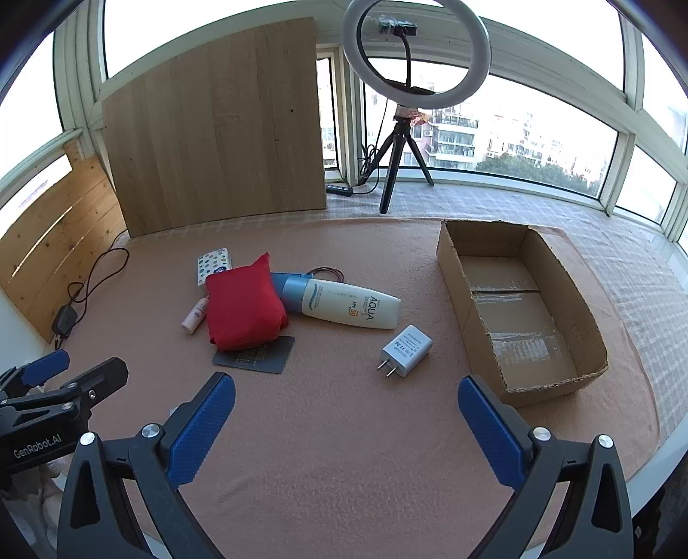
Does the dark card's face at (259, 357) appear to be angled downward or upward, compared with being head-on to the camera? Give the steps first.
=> Normal (right, down, forward): x=-0.05, y=-0.71, z=-0.70
Result: Upward.
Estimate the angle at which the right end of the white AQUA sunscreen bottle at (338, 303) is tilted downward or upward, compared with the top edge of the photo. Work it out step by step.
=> Ends: right (399, 315); left (277, 291)
Result: Downward by 11°.
